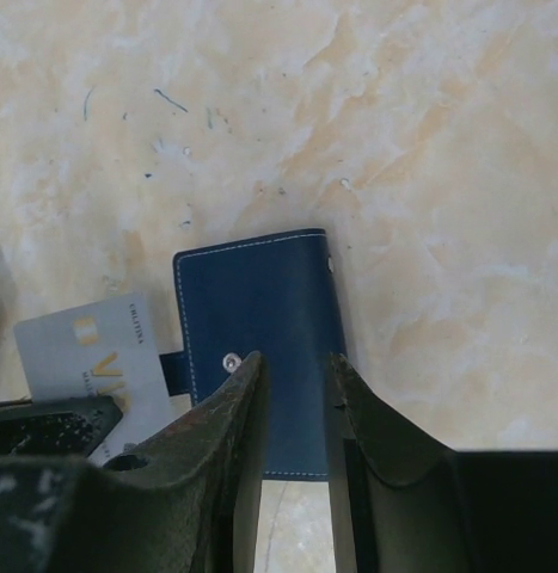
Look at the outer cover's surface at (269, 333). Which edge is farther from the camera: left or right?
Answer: Left.
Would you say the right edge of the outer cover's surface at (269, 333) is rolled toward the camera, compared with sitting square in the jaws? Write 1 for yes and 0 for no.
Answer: 1
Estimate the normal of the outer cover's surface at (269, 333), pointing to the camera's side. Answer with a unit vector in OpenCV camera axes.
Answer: (-0.45, 0.05, -0.89)
